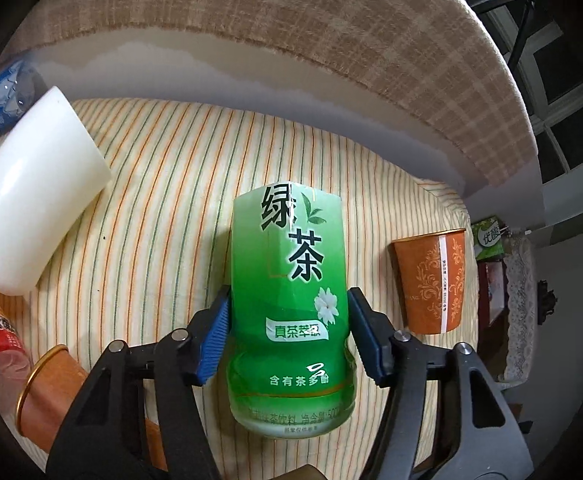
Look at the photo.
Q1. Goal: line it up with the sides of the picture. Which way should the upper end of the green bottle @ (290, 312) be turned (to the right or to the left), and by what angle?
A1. turn it 1 degree right

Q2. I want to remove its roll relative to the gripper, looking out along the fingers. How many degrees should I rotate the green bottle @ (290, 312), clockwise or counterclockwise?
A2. turn it 1 degree CW

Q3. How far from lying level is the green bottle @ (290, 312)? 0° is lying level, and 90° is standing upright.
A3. 2 degrees

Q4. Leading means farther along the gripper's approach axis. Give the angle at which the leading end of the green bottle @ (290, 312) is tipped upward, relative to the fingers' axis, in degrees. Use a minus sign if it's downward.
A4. 55

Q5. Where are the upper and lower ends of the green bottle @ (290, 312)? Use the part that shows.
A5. (288, 181) and (292, 439)

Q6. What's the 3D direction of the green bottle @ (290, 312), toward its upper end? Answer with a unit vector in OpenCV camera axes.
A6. [-0.02, -0.95, 0.31]

